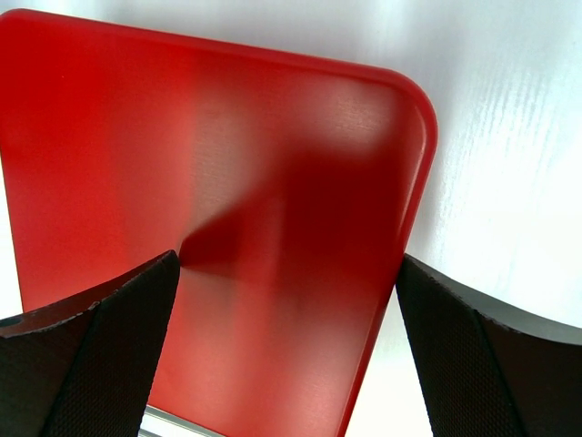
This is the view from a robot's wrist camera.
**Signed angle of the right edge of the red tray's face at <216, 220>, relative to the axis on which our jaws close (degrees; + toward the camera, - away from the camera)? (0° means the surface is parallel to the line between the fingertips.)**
15

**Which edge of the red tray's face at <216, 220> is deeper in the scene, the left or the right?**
left

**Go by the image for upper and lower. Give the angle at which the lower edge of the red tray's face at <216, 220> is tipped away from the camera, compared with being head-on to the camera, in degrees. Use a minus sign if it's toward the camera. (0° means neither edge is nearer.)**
21

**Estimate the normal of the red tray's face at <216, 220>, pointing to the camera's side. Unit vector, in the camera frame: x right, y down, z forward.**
[-0.27, 0.31, -0.91]

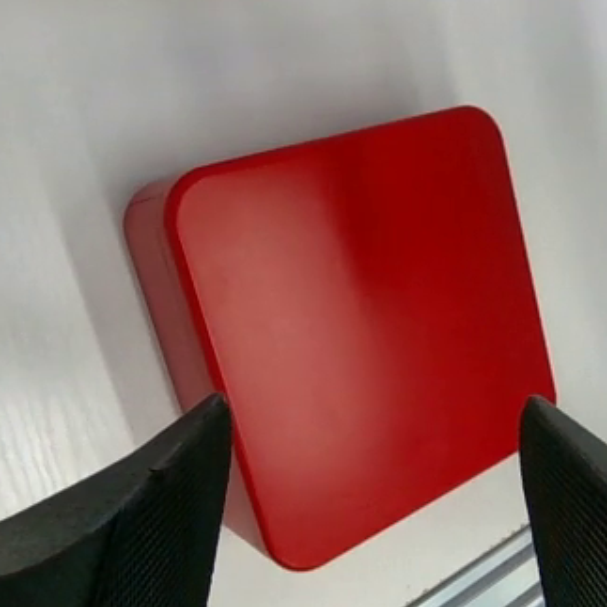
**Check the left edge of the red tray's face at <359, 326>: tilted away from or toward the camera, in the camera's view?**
toward

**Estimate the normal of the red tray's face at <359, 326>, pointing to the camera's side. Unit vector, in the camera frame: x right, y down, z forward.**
[0.45, 0.03, -0.89]

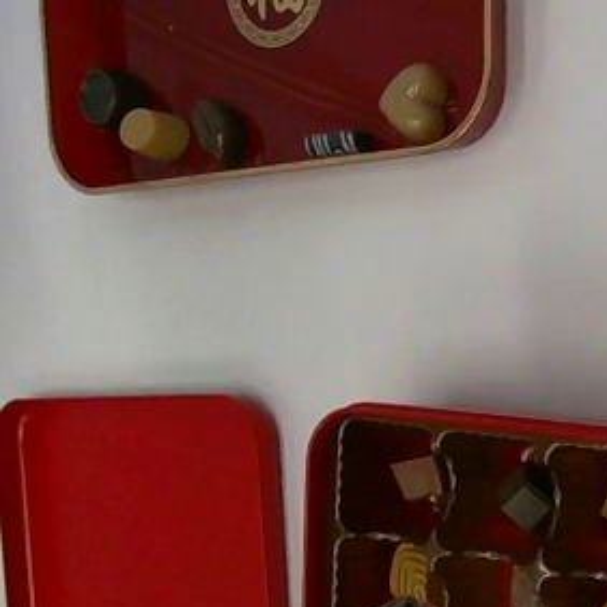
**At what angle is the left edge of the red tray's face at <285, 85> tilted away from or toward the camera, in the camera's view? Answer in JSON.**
{"direction": "away", "degrees": 47}

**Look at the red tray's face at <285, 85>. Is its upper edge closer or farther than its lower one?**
farther

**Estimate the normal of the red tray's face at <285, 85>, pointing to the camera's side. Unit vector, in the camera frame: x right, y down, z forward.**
[-0.71, -0.11, -0.69]

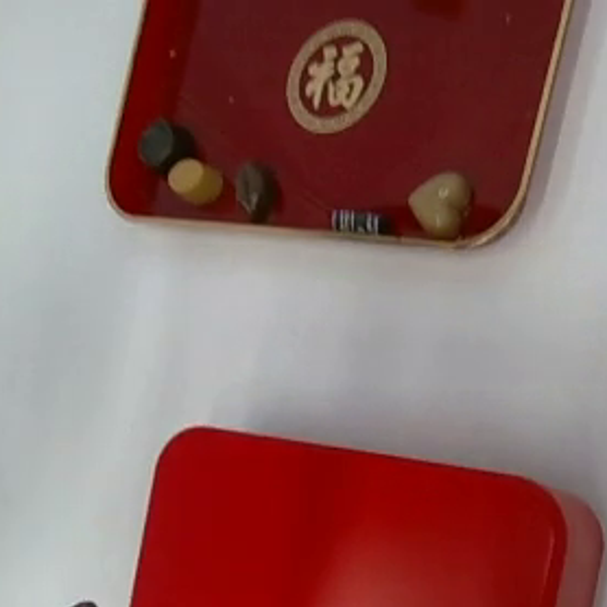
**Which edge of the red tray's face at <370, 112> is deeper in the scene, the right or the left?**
left

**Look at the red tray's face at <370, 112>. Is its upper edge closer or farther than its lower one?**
farther

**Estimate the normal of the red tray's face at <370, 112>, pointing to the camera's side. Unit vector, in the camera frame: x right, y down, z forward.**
[-0.51, -0.29, -0.81]

